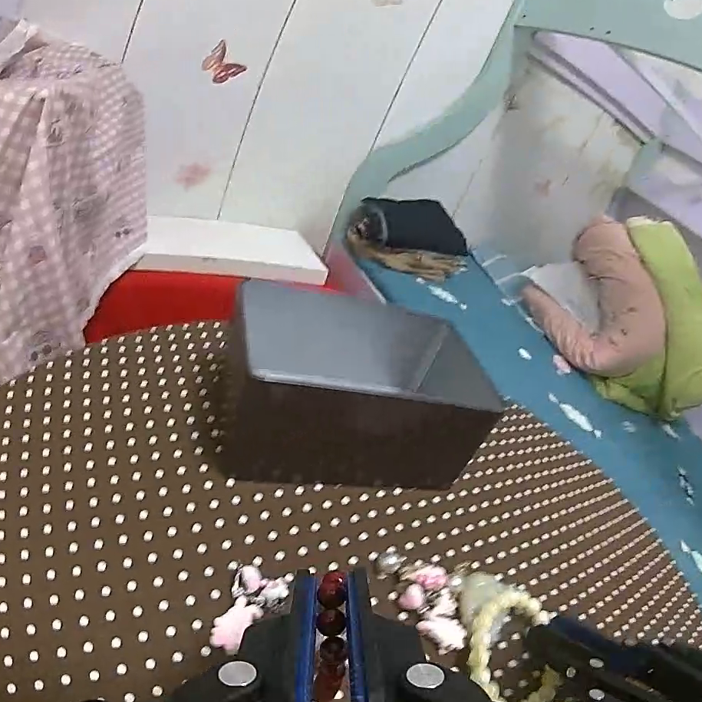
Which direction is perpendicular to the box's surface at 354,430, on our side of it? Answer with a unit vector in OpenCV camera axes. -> x=0.22, y=0.58, z=-0.78
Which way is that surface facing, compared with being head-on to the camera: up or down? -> Down
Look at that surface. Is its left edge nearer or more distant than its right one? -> Nearer
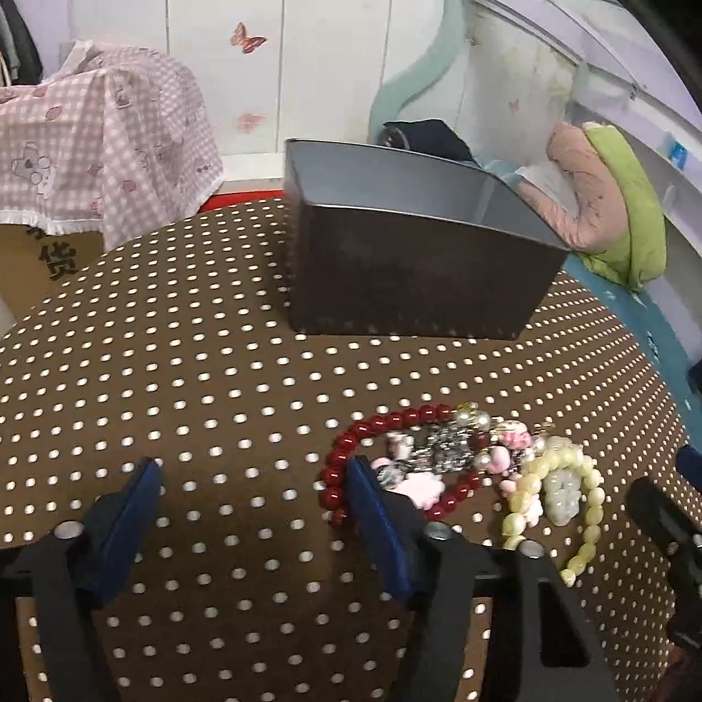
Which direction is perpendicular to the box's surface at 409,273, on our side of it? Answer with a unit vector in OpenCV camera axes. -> x=0.16, y=0.77, z=-0.61
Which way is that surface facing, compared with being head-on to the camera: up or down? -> Down
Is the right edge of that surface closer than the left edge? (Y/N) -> N
